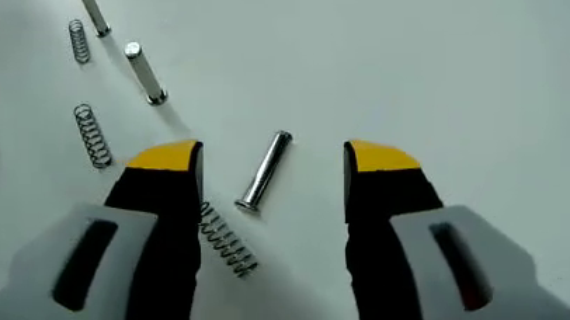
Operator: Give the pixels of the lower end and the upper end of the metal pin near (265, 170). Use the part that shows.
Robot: (245, 209) and (285, 131)
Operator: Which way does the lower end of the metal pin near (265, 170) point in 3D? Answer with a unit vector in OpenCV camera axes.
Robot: x=-0.36, y=0.84, z=-0.41
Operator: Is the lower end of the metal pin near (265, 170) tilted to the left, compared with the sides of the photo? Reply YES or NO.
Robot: YES
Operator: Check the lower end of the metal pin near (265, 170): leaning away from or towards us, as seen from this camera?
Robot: Towards.
